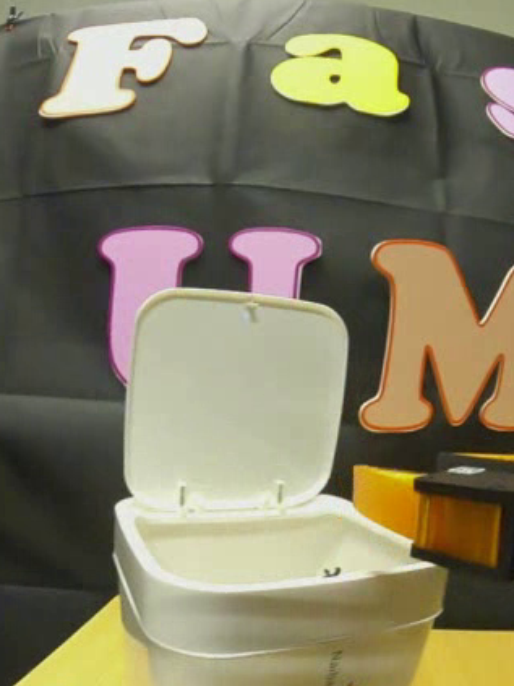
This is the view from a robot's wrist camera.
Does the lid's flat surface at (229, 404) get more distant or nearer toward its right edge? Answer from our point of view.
more distant
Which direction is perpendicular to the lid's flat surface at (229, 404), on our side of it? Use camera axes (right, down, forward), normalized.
x=0.37, y=0.03, z=-0.93
